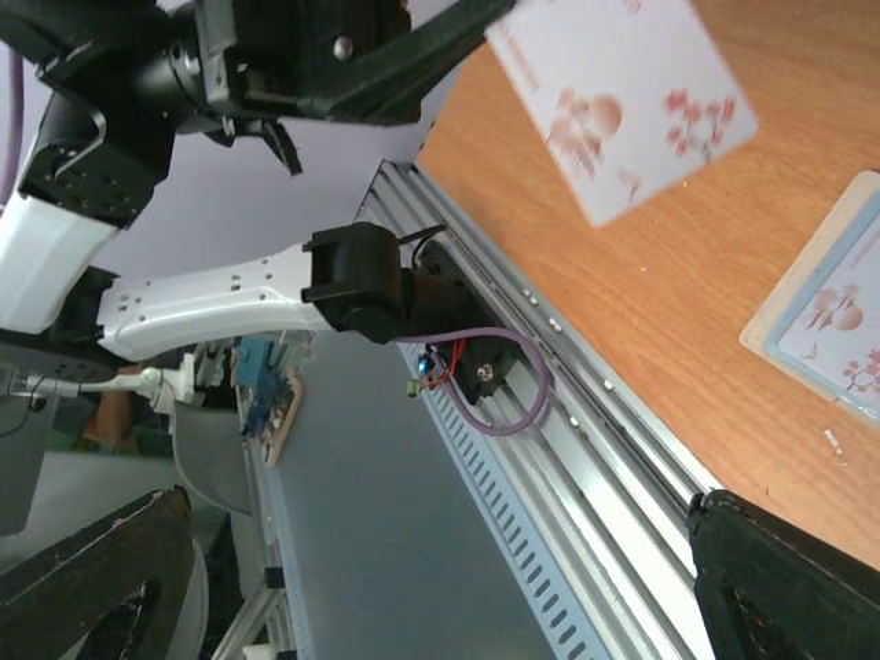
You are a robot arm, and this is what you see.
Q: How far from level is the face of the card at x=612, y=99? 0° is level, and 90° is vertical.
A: 29 deg
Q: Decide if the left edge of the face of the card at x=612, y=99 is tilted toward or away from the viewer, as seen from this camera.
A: away from the viewer
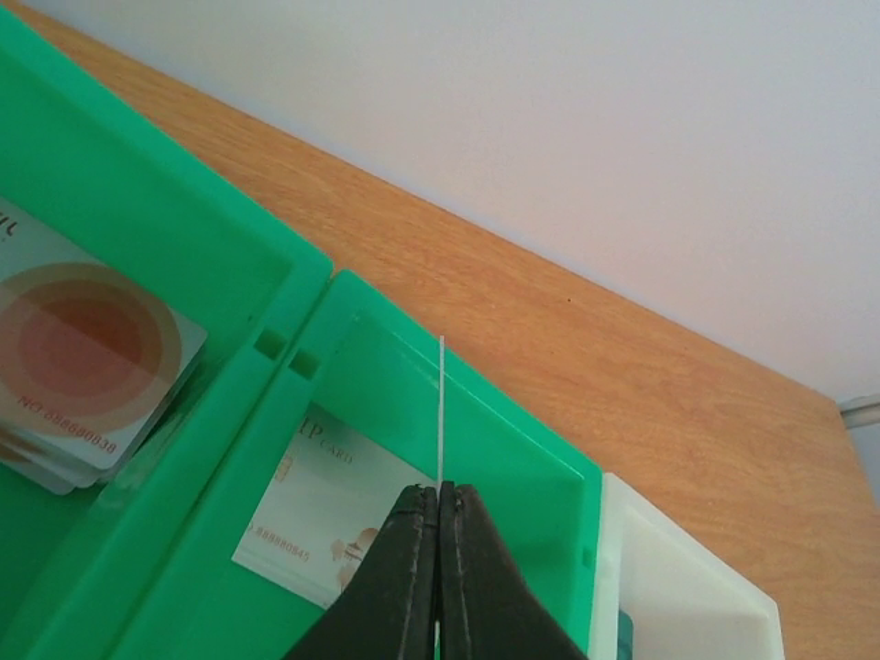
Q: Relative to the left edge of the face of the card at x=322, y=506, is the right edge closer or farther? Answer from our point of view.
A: farther
